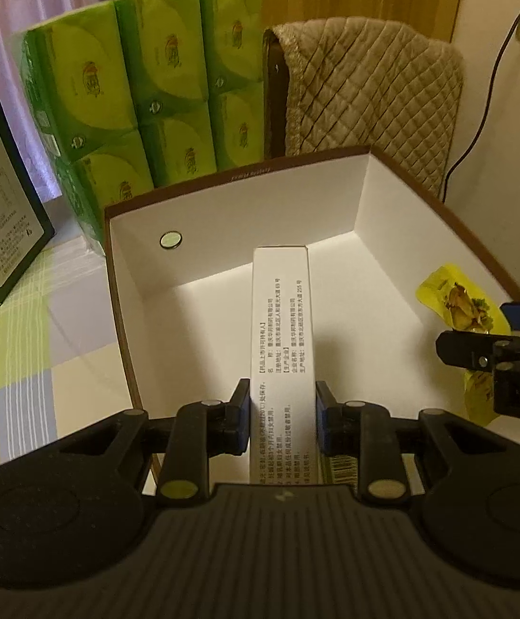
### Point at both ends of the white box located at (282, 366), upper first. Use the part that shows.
(279, 246) and (284, 484)

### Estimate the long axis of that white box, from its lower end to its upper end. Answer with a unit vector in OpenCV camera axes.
x=0.01, y=-0.90, z=0.43

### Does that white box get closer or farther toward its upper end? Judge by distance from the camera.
farther

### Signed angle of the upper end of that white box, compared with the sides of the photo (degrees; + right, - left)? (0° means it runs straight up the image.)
-1

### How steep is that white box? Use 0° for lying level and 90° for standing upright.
8°

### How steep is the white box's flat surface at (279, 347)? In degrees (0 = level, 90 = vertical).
8°

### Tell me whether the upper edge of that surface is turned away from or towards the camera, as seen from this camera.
away

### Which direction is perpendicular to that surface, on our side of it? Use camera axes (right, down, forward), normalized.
x=-0.05, y=-0.43, z=-0.90

